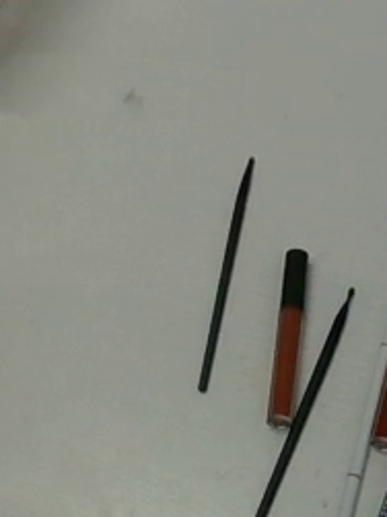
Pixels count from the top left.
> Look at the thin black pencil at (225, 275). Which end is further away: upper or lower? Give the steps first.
Ends: lower (201, 392); upper (250, 157)
Axis, upper to lower (right, down, forward): [-0.19, 0.83, -0.53]
Result: upper
